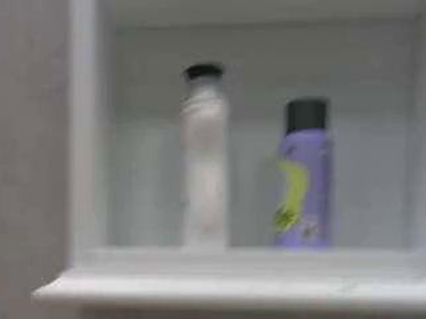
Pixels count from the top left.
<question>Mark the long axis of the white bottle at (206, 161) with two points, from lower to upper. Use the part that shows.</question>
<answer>(209, 250) and (204, 64)</answer>
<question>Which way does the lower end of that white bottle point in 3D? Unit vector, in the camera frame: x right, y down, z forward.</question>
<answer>x=0.05, y=0.97, z=-0.22</answer>
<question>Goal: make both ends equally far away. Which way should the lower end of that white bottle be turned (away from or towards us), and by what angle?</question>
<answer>Turn it away from us by 13°.</answer>
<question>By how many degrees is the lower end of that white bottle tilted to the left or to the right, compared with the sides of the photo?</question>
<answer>Right by 2°.</answer>
